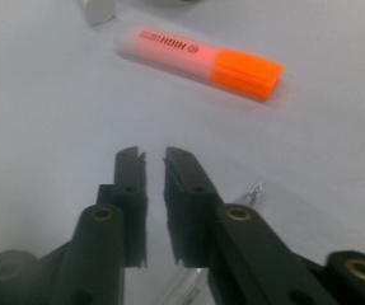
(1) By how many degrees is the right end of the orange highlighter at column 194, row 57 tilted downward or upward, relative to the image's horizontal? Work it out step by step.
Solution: Ends: right column 275, row 83; left column 117, row 34
Result: Down by 17 degrees.
